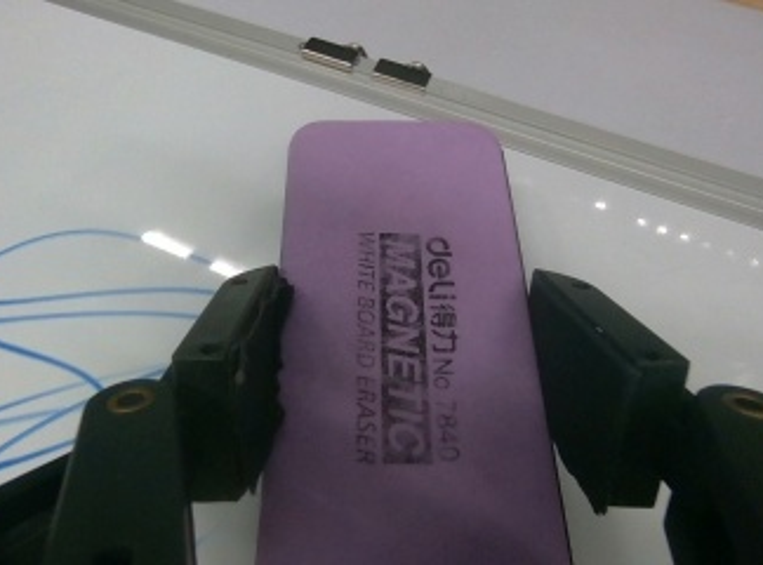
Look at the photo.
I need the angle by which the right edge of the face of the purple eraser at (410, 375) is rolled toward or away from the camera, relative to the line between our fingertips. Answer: 1° toward.
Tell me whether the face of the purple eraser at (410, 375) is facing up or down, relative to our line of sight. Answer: Up.
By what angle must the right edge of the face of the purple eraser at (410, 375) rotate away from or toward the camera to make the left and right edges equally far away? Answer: Turn it 6° toward the camera.
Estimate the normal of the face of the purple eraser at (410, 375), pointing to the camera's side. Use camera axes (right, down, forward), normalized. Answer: x=0.05, y=-0.41, z=-0.91
